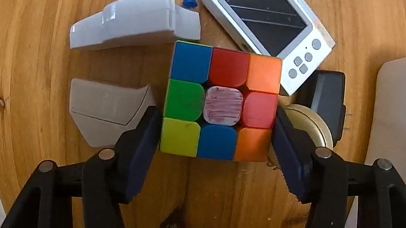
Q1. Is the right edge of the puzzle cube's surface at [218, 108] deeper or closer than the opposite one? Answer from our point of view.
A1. deeper

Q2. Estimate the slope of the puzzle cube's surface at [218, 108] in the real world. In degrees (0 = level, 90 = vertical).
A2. 1°

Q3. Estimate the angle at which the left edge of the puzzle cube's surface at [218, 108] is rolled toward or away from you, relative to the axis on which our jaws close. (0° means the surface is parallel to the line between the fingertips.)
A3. 6° toward me

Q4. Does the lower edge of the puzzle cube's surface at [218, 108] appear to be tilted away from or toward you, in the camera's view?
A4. away from me

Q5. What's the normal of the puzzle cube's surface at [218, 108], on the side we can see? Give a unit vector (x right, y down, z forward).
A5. x=0.07, y=0.17, z=-0.98

